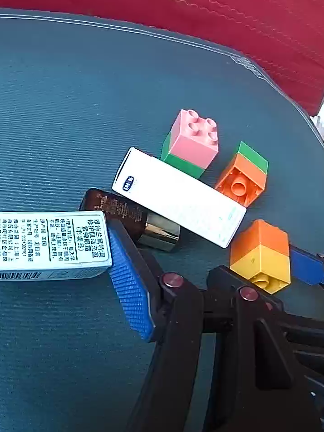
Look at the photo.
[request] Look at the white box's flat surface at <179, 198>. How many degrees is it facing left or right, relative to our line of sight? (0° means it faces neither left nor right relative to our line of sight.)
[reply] right by 12 degrees
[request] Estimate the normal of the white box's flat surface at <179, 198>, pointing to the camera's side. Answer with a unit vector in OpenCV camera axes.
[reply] [0.14, 0.23, -0.96]
